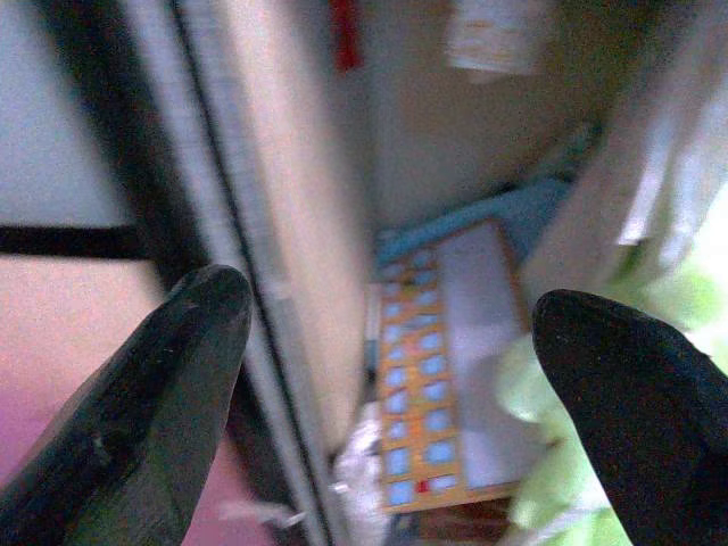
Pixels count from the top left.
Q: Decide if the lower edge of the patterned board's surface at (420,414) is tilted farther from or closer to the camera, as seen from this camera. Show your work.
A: Normal (right, down, forward): [-0.54, -0.55, -0.63]
Result: Closer to the camera
